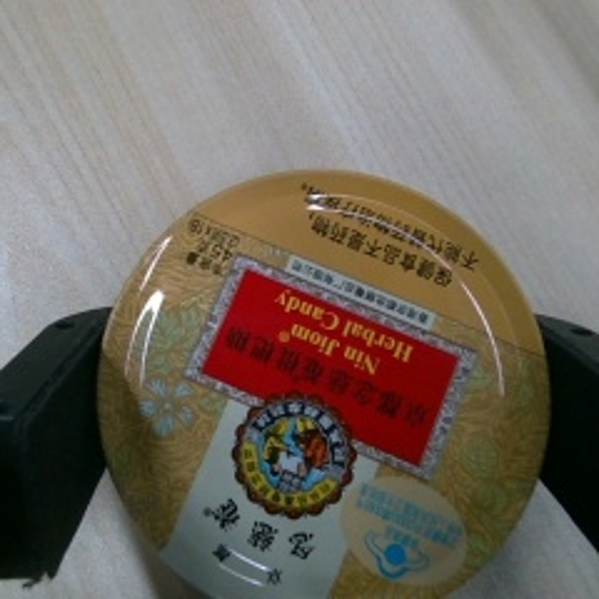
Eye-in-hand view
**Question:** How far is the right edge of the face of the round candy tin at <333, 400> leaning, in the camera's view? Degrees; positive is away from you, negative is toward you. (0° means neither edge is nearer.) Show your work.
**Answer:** Normal (right, down, forward): (0.08, -0.17, -0.98)
Result: 8

